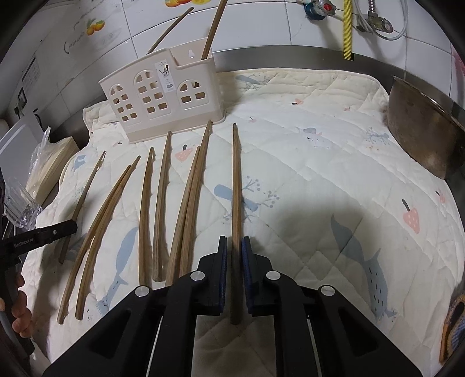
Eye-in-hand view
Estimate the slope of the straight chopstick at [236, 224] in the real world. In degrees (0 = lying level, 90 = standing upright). 0 degrees
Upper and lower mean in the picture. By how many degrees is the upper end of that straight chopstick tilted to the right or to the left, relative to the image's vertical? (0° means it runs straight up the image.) 0 degrees
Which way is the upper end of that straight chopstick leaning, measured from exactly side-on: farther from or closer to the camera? Farther from the camera
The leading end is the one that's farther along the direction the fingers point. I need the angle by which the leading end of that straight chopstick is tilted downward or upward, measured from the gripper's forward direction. Upward by 35 degrees
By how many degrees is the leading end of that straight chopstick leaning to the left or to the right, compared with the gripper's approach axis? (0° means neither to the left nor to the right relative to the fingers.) To the right by 1 degree
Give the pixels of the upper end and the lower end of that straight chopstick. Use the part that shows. [236, 123] and [236, 324]
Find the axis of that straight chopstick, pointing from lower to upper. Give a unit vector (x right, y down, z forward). [0.02, -0.73, 0.68]
